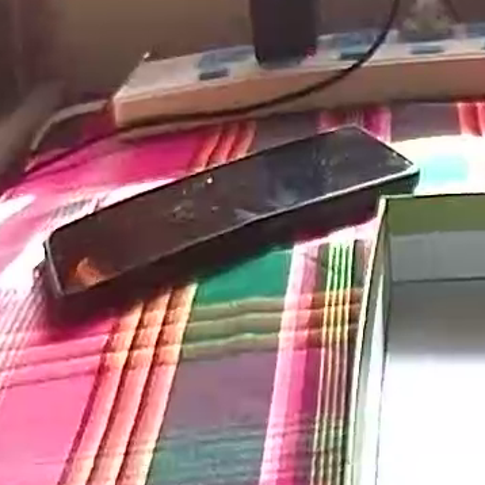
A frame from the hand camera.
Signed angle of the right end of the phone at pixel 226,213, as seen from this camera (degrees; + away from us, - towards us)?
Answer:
13
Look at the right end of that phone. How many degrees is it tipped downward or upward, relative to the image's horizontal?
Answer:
Upward by 21 degrees
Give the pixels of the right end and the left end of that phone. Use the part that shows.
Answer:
412,152 and 46,290
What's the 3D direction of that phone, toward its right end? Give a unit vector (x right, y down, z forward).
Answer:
[0.92, -0.32, 0.23]
